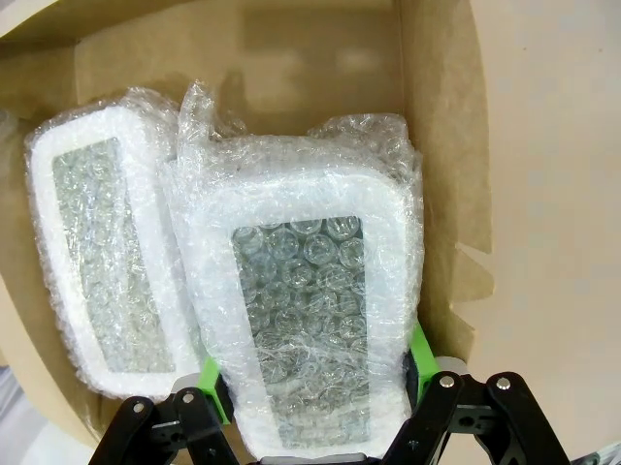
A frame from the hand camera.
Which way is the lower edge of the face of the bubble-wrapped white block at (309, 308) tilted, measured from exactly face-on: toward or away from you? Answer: away from me
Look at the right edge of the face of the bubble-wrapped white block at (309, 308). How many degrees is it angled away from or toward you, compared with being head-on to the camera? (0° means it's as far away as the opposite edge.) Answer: away from me by 3°
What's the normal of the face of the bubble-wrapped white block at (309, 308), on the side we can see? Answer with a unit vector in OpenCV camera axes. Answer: (0.05, 0.33, -0.94)
